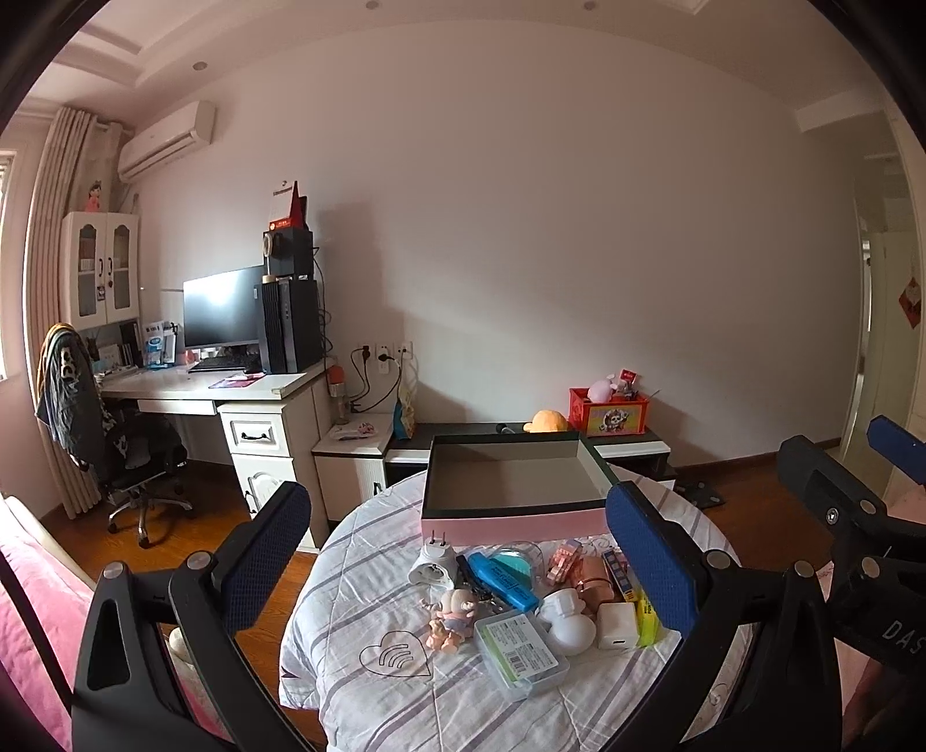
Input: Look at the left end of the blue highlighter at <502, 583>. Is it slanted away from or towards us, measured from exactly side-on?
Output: Away
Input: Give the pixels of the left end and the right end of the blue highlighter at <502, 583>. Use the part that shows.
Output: <470, 555> and <535, 610>
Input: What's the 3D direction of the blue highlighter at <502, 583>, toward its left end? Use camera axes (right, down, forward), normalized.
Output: x=-0.54, y=-0.13, z=0.83
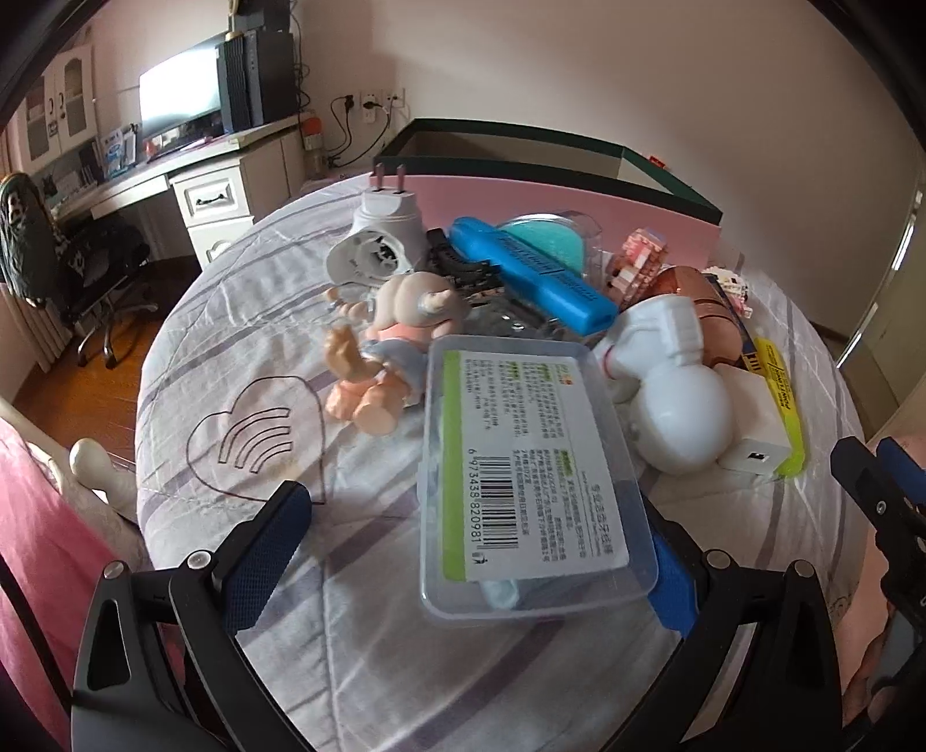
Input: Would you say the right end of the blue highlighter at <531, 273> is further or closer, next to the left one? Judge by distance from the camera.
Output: Closer
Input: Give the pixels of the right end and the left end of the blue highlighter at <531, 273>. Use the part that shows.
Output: <607, 329> and <452, 223>
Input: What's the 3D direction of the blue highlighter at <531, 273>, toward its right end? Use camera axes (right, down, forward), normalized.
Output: x=0.54, y=0.62, z=-0.58
